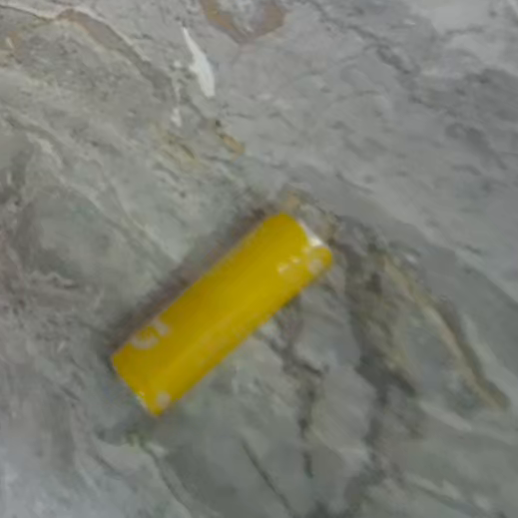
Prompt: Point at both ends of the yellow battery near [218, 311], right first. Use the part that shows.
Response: [309, 229] and [130, 390]

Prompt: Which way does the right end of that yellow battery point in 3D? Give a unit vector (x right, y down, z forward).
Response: (0.70, -0.70, 0.14)

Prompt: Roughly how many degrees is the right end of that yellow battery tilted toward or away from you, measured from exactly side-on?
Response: 4 degrees away

